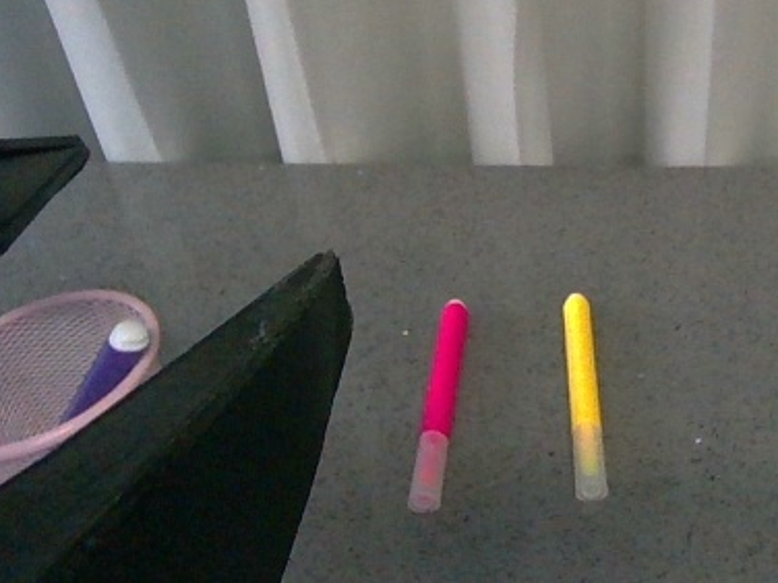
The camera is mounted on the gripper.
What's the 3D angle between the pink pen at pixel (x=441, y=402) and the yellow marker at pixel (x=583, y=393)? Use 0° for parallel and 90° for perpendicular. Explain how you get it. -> Ends: upper (x=458, y=300); lower (x=422, y=512)
Axis, lower to upper (right, down, forward): [0.17, -0.69, 0.70]
Other ends: upper (x=575, y=294); lower (x=592, y=500)
Other axis, lower to upper: [0.11, -0.71, 0.70]
Result: 4°.
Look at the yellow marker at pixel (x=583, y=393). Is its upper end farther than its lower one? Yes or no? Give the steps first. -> Ends: upper (x=575, y=294); lower (x=592, y=500)
Axis, lower to upper (right, down, forward): [0.11, -0.71, 0.70]
Result: Yes.
